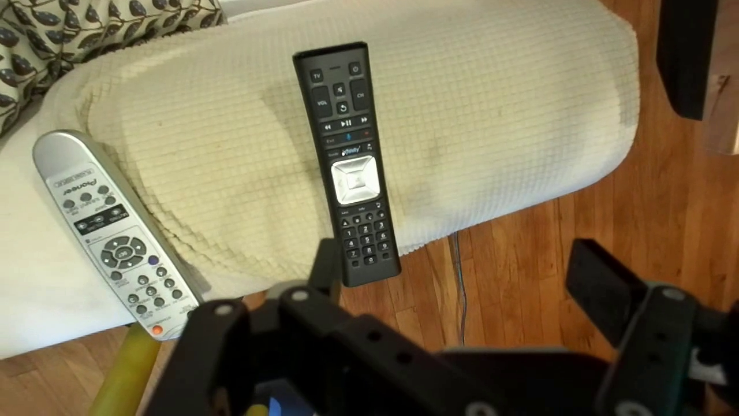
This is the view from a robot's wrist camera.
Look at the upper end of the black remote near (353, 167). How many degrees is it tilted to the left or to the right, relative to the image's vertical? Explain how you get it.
Ends: upper (329, 46); lower (376, 281)
Result: 11 degrees left
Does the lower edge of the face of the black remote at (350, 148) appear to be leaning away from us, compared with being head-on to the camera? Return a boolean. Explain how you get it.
Normal (right, down, forward): (0.21, 0.34, -0.92)
Result: true
